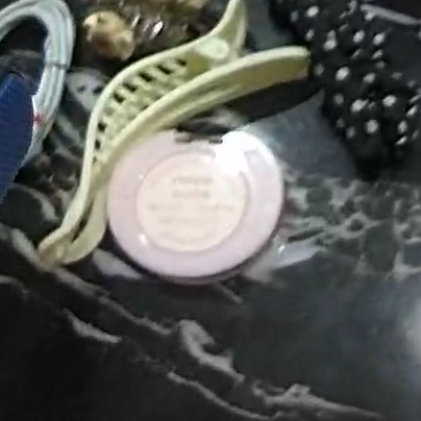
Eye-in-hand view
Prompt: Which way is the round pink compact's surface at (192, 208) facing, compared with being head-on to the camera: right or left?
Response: left

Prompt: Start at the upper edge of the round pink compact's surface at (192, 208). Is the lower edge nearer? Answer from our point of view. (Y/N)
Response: Y

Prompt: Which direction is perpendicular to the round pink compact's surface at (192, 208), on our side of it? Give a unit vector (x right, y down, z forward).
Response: [-0.24, -0.36, -0.90]

